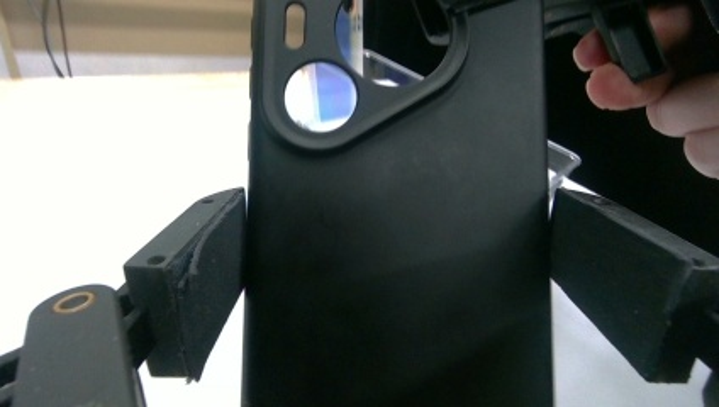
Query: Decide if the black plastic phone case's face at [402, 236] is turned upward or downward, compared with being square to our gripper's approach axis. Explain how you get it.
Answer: Normal (right, down, forward): [0.01, -0.12, -0.99]
Fingers: [0.00, -0.32, 0.95]
Result: Upward
